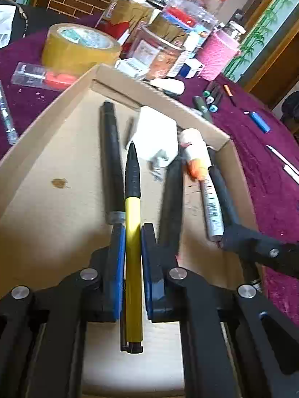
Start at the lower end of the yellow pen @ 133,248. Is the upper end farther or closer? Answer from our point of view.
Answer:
farther
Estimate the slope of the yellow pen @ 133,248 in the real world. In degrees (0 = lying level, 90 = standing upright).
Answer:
3°
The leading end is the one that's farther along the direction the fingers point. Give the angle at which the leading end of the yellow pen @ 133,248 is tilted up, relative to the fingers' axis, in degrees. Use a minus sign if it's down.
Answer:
30
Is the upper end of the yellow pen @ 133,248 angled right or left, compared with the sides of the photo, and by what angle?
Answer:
0°
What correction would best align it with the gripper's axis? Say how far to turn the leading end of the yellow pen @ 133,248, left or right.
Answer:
0°
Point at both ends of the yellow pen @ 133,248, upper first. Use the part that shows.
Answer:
132,142 and 134,353
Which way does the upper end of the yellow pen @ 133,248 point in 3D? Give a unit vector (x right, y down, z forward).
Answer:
(-0.06, -0.79, 0.61)
